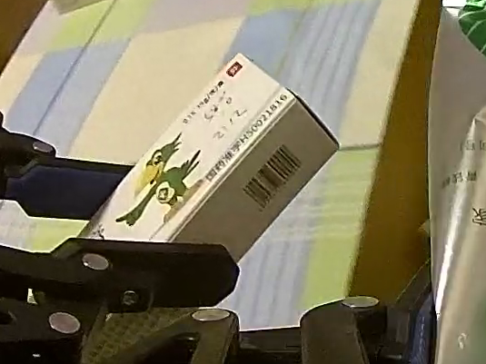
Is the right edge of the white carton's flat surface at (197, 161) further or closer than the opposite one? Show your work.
Normal (right, down, forward): x=-0.57, y=-0.50, z=-0.66
Result: Closer
